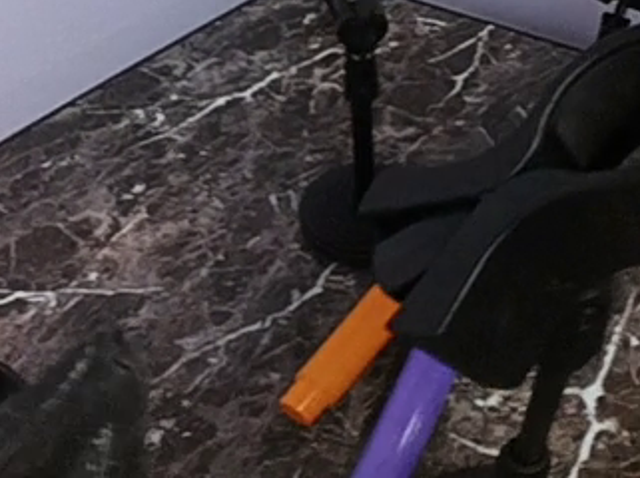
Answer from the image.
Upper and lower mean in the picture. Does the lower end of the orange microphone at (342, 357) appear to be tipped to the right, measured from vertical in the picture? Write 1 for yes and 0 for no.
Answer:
0
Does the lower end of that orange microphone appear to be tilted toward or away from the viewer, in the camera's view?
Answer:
Toward the viewer.
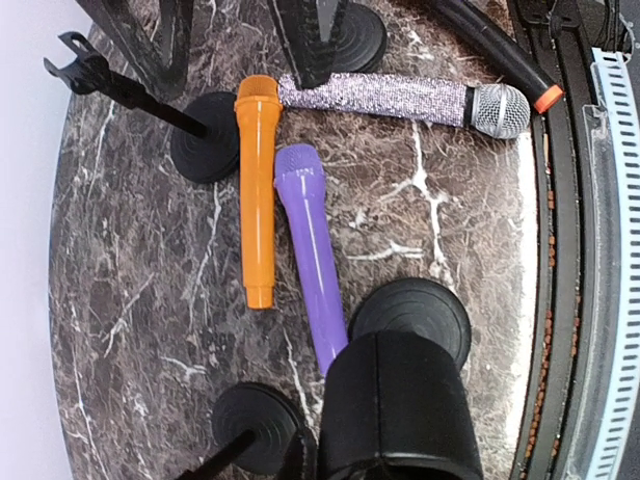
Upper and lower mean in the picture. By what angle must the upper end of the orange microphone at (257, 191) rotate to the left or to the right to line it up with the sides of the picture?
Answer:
0 deg.
